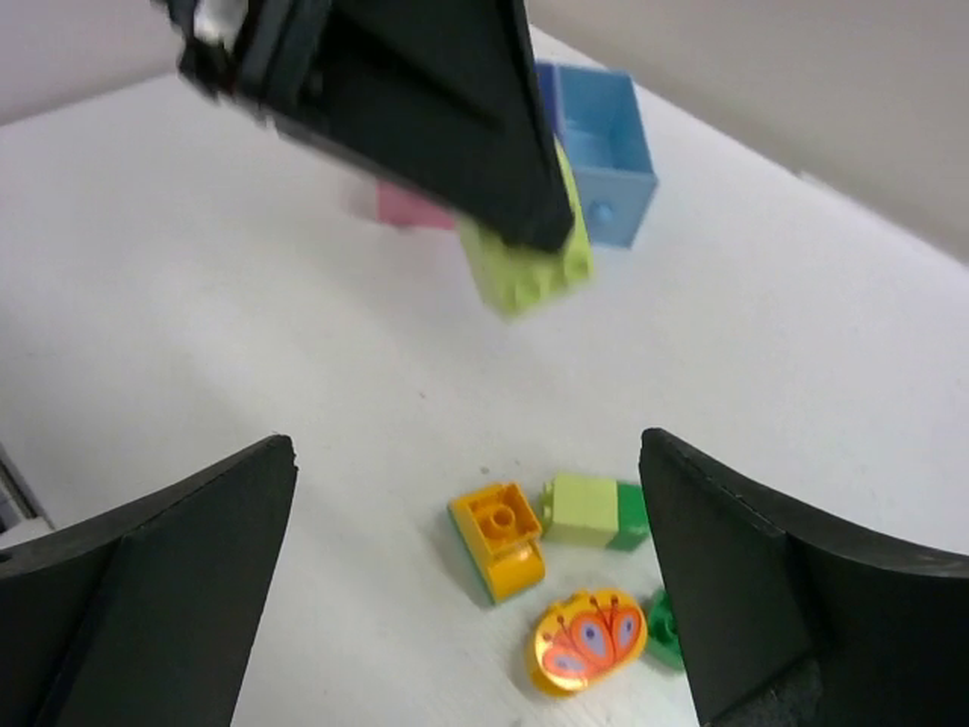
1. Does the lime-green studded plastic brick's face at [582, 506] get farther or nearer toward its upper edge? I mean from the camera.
farther
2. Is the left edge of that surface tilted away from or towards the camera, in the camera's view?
towards the camera
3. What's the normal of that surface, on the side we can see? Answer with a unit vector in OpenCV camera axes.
x=0.12, y=-0.58, z=-0.80
